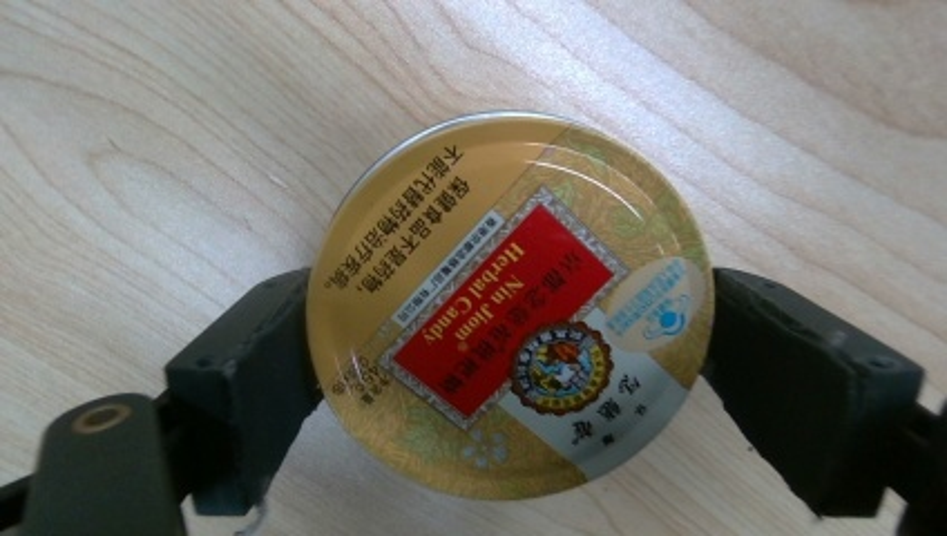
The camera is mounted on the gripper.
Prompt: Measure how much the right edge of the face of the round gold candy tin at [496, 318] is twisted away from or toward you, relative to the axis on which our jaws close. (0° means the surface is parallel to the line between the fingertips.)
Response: 2° away from me.

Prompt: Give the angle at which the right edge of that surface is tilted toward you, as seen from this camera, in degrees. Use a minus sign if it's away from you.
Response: -5

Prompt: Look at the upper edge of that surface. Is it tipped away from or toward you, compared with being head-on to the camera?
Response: Toward me.

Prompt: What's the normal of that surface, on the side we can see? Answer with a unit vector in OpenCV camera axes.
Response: [0.04, 0.27, -0.96]

